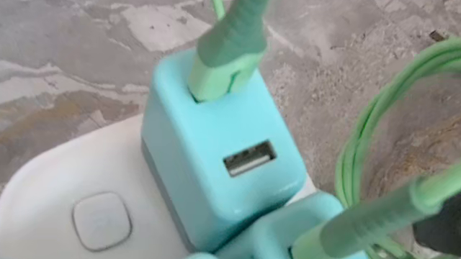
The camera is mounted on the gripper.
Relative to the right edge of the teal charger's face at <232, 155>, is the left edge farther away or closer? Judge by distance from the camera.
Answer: closer
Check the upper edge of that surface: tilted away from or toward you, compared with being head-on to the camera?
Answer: away from me
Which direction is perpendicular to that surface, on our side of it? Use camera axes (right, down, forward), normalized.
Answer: [0.22, -0.33, -0.92]
